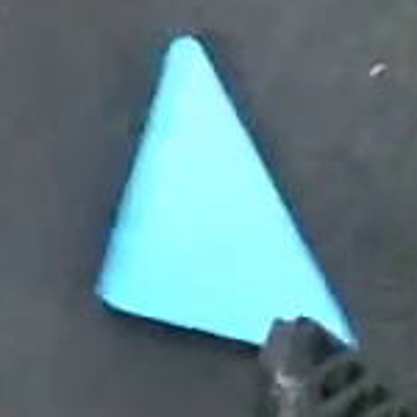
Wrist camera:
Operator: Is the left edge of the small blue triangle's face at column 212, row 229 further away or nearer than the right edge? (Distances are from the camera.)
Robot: nearer
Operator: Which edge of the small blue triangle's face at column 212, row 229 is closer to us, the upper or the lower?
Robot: upper
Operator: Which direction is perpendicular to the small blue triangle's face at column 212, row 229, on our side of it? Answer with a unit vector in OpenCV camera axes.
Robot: (0.31, 0.12, -0.94)
